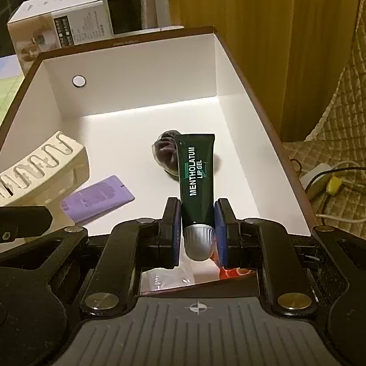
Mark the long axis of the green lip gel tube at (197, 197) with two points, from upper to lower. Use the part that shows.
(193, 134) and (200, 260)
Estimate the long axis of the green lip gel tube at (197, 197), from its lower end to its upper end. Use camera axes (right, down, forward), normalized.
x=-0.01, y=-0.72, z=0.69
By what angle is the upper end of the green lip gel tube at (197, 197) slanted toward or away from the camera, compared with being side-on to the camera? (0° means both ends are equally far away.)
Away by 43 deg
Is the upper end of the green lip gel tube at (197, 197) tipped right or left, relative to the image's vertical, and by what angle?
Left by 3 deg
